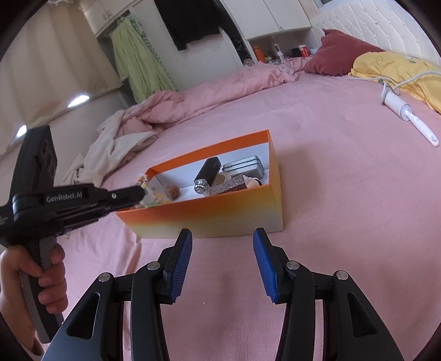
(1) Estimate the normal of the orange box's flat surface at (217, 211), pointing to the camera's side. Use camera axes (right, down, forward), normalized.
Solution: [-0.21, 0.60, -0.77]
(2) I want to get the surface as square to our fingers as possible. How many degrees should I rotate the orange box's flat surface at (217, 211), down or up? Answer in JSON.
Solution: {"turn": "up", "degrees": 26}
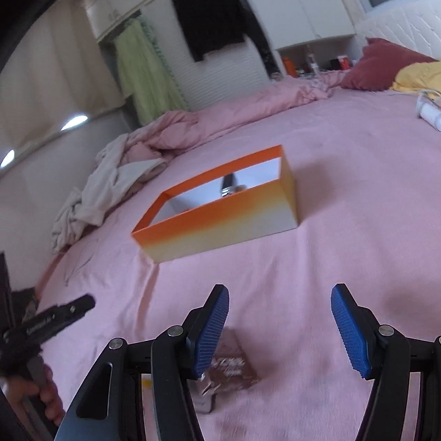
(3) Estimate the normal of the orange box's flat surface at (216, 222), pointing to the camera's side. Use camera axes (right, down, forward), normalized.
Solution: [-0.25, 0.57, -0.78]
